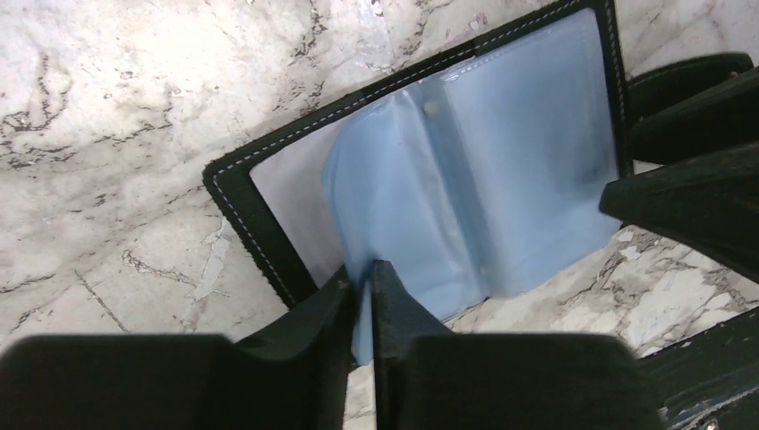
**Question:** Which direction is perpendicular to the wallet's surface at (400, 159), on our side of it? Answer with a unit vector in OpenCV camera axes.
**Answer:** [0.19, 0.33, -0.93]

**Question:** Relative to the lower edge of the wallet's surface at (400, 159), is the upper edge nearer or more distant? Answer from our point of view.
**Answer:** Nearer.

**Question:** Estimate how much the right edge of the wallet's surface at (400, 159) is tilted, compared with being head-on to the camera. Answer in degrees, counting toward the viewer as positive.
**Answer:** -14

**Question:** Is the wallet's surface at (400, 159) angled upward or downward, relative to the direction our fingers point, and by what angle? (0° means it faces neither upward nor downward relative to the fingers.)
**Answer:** Upward by 30°.

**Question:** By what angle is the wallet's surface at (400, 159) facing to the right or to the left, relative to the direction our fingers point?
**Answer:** To the right by 13°.

